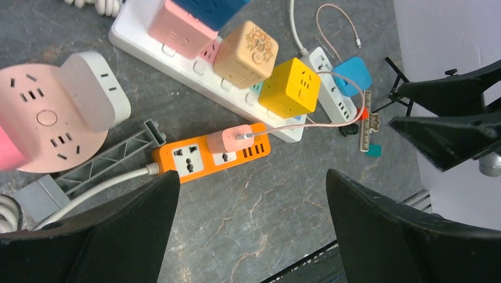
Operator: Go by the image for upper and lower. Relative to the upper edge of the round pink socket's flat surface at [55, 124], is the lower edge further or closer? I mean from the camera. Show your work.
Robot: Normal (right, down, forward): (0.58, -0.10, -0.81)
Result: closer
